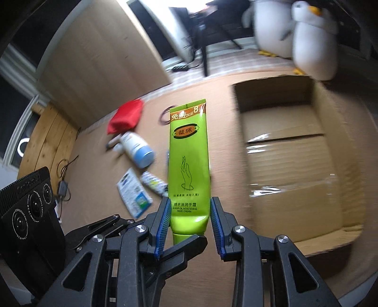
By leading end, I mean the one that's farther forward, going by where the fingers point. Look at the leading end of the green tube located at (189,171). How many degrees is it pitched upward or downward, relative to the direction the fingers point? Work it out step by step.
Ends: upper (189,98); lower (190,244)
Axis, lower to upper (right, down, forward): (-0.01, -0.95, 0.32)
Fingers: (0.00, -0.19, 0.98)
Result: upward by 60°
